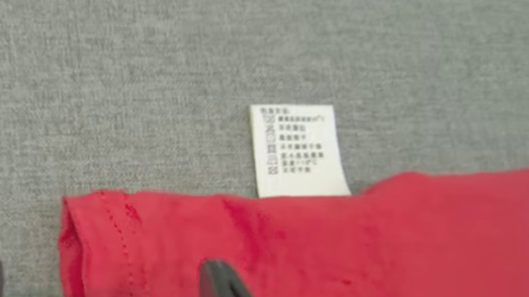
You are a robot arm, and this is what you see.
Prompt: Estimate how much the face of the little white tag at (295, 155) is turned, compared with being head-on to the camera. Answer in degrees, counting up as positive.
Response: 26

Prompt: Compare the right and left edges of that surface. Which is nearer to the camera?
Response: left

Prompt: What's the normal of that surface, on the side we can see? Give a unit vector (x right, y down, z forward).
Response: (0.43, -0.40, -0.81)

